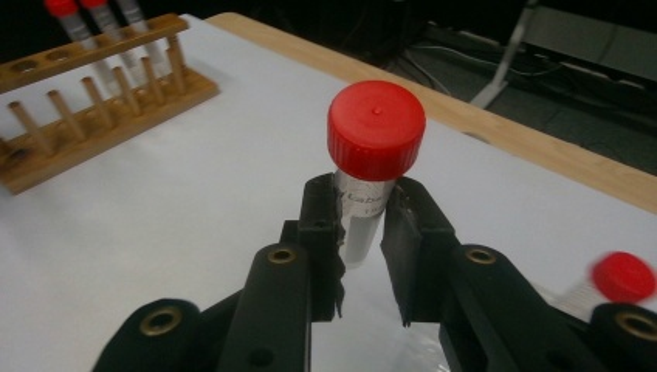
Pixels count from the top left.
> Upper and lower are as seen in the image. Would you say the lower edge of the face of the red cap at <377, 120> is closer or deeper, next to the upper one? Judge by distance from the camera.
Closer.
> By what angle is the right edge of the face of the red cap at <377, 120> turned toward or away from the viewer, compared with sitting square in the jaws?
1° toward.
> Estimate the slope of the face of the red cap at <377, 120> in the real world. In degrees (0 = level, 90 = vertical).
13°.
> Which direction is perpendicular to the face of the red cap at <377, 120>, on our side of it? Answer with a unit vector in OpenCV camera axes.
x=-0.01, y=-0.50, z=-0.87
